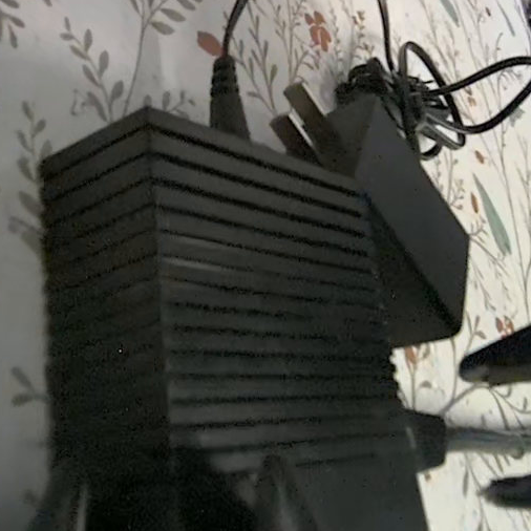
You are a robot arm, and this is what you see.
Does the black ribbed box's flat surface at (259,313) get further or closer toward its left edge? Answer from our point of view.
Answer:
Closer
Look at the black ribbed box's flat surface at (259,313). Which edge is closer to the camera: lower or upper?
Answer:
Lower
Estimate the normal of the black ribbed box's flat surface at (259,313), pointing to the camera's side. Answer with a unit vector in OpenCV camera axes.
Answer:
[0.78, -0.24, -0.58]
